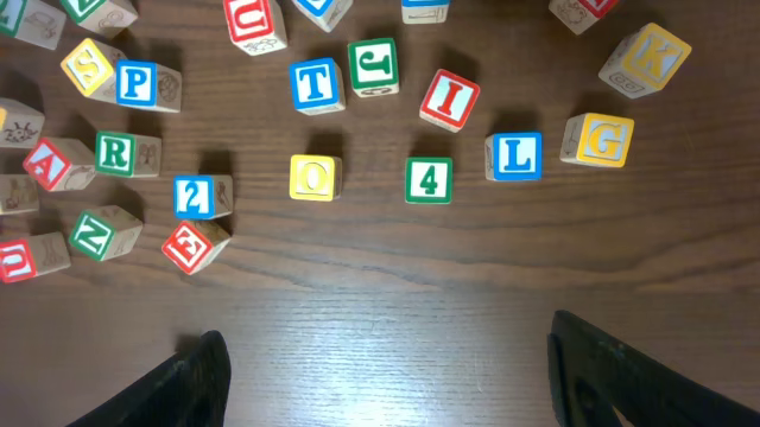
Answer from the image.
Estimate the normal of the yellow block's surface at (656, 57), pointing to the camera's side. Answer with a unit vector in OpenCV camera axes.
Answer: (-0.10, 0.11, -0.99)
